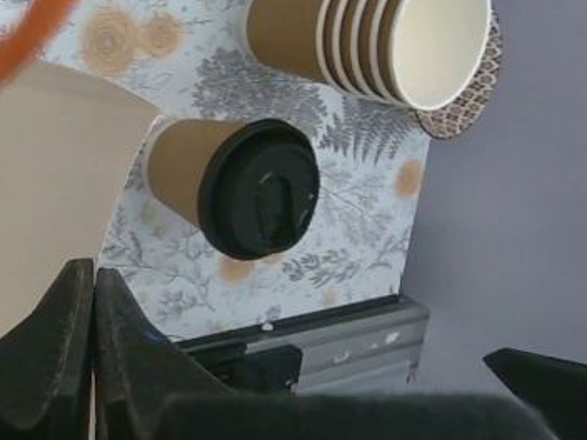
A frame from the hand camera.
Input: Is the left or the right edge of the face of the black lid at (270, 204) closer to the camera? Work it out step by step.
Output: Normal (right, down, forward): (0.67, 0.27, -0.70)
Result: Left
